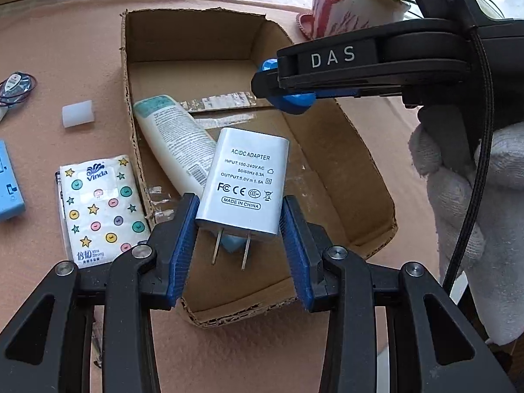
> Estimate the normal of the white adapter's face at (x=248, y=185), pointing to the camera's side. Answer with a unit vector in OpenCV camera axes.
(0.14, -0.37, -0.92)
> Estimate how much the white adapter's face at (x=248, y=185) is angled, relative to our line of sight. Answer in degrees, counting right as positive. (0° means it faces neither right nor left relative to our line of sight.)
6
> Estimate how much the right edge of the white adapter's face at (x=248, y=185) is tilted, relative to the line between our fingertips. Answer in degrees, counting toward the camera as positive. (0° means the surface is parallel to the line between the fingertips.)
-3
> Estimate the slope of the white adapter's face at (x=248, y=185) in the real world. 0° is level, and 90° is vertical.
14 degrees
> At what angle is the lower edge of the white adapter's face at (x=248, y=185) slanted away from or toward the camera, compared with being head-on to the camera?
24 degrees toward the camera
